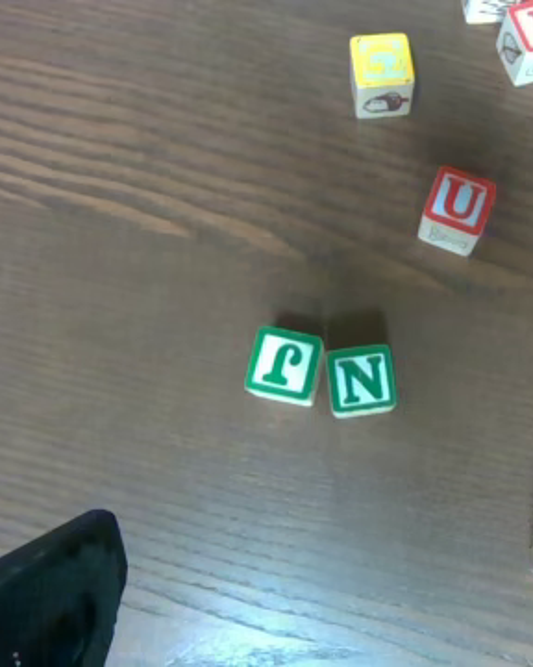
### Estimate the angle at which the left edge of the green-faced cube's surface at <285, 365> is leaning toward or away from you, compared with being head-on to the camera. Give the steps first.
Normal (right, down, forward): x=-0.15, y=-0.19, z=-0.97
Result: Away from me by 7°.

